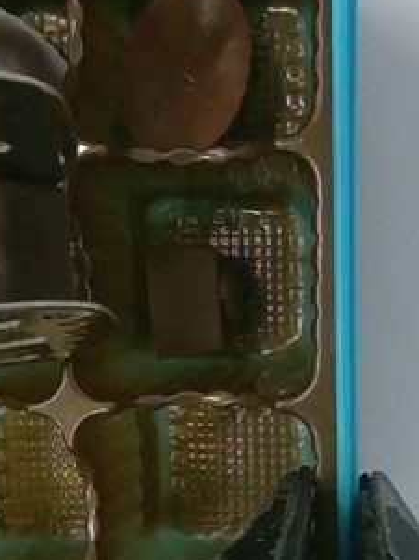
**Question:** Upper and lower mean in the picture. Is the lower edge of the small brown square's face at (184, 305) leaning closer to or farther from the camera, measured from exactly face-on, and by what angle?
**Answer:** farther by 3°

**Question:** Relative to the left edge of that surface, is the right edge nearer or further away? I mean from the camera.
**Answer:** nearer

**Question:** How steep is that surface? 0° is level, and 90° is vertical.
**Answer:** 4°

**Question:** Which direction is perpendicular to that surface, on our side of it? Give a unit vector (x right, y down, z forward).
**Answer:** [-0.18, 0.02, -0.98]

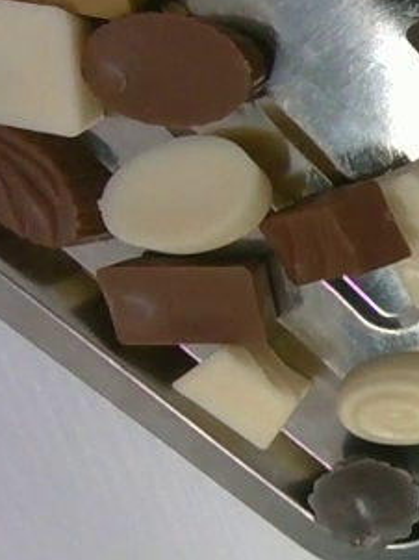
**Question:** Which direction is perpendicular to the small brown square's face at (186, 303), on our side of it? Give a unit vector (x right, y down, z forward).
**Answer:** [-0.38, 0.32, -0.87]

